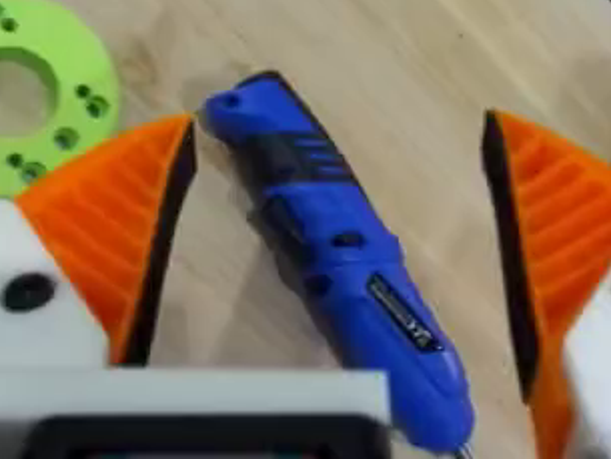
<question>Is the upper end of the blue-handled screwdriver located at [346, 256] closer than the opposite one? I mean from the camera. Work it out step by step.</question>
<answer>Ends: upper [239, 80]; lower [467, 454]
Axis, lower to upper (right, down, forward): x=-0.52, y=-0.85, z=-0.11
Result: Yes</answer>
